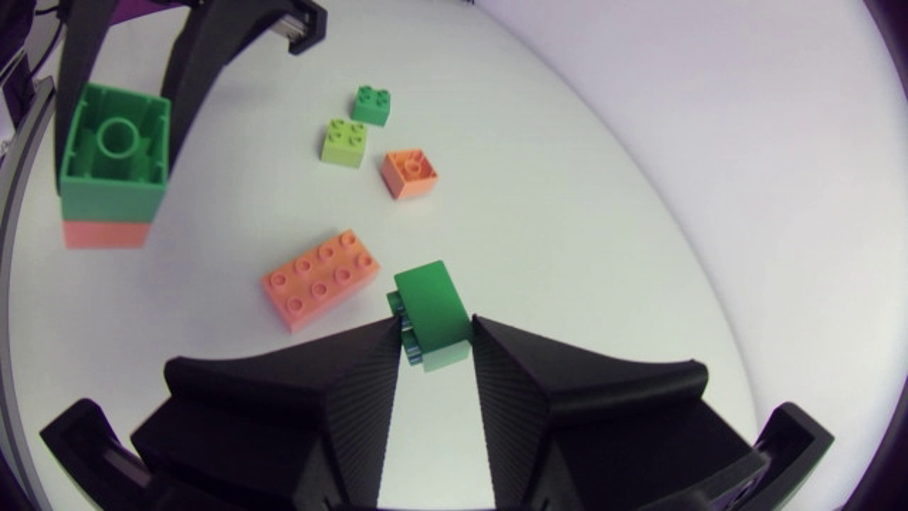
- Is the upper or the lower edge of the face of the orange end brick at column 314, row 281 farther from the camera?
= the upper edge
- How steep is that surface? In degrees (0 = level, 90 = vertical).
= 1 deg
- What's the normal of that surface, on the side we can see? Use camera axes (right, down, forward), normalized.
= [0.44, -0.48, -0.76]
